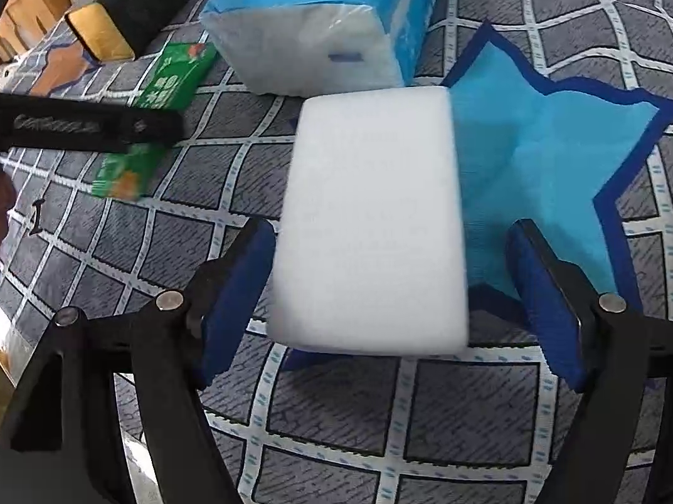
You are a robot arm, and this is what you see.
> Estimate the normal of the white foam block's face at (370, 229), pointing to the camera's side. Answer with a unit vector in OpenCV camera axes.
x=-0.30, y=-0.27, z=-0.91
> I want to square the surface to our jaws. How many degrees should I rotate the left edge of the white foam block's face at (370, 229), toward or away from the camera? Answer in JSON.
{"turn": "toward", "degrees": 11}
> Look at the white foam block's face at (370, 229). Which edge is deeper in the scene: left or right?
Left.
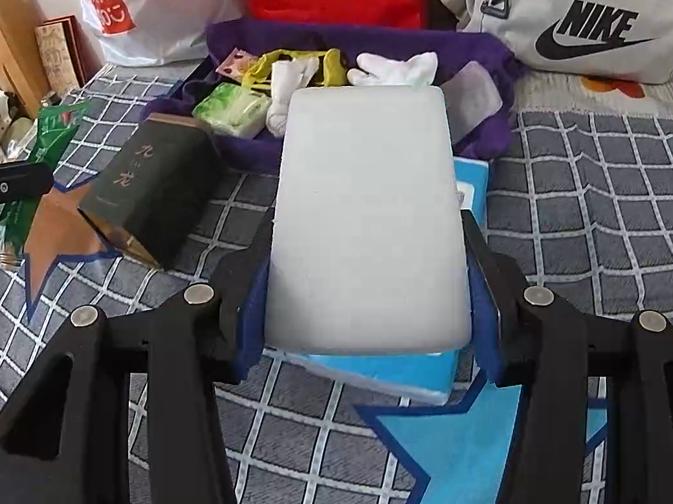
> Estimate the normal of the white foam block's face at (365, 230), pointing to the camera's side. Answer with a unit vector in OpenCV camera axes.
x=-0.10, y=-0.29, z=-0.95
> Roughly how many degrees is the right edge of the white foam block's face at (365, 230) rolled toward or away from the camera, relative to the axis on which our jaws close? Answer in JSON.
{"direction": "toward", "degrees": 2}
